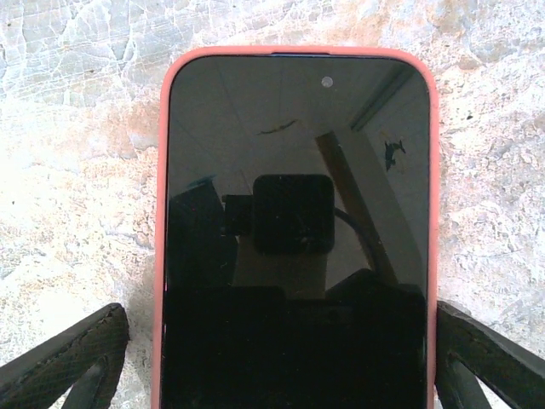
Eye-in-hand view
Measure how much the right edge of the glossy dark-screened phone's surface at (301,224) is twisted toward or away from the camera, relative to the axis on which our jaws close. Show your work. Normal (right, down, forward): (0.01, -0.05, -1.00)
Line between the fingertips: (1.00, -0.01, -0.01)
Result: 1 degree away
